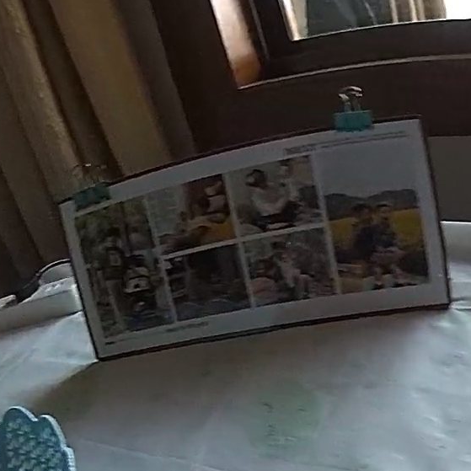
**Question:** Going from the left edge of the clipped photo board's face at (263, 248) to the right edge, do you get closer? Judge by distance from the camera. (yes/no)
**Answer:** yes

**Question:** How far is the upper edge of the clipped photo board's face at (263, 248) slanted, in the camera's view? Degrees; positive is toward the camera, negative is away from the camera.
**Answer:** 4

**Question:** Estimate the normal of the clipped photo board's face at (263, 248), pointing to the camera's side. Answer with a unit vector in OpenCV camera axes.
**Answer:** [-0.25, 0.05, -0.97]

